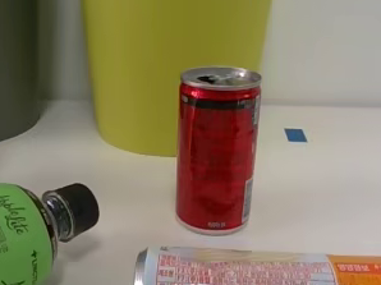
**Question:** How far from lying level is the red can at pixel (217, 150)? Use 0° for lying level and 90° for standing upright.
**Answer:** 89°

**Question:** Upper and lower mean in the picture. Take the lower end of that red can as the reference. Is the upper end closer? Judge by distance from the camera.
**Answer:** yes

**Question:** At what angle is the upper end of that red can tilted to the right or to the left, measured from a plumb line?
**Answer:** 1° left

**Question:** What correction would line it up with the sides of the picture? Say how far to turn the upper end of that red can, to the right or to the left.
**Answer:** turn it 3° left

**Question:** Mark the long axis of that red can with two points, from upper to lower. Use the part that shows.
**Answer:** (221, 67) and (212, 233)

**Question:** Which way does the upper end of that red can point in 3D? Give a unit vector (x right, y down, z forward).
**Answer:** [0.02, -0.93, -0.37]

